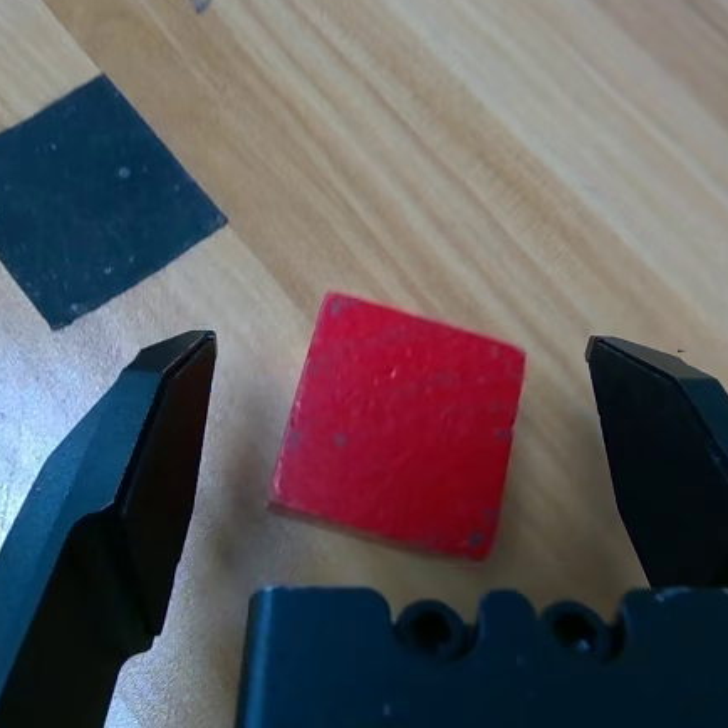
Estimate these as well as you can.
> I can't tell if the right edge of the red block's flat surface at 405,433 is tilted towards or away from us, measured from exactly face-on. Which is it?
away from us
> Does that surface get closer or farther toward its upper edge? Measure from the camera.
farther
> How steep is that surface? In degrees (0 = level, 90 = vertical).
2°
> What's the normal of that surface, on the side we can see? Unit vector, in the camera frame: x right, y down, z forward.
[0.13, -0.25, -0.96]
